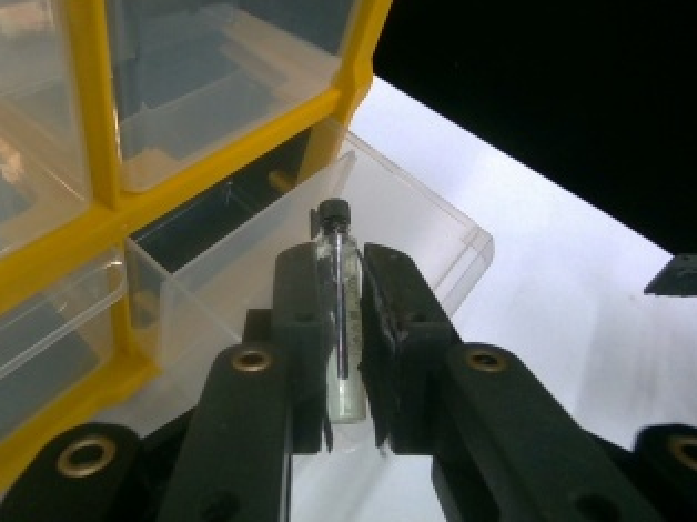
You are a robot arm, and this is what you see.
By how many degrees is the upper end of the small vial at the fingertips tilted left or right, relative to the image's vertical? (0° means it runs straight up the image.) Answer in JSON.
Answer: {"direction": "left", "degrees": 4}
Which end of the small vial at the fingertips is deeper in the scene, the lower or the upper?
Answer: the upper end
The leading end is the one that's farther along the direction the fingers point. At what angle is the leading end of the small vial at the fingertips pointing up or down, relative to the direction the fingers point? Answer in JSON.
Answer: {"direction": "up", "degrees": 49}
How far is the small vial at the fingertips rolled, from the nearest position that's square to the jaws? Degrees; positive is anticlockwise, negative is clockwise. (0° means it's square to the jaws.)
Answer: 3
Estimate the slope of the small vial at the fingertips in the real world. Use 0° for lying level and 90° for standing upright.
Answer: 14 deg
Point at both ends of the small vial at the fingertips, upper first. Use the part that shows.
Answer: [333, 200] and [350, 423]
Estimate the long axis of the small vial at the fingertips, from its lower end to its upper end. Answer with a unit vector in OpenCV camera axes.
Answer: [-0.08, -0.92, 0.39]
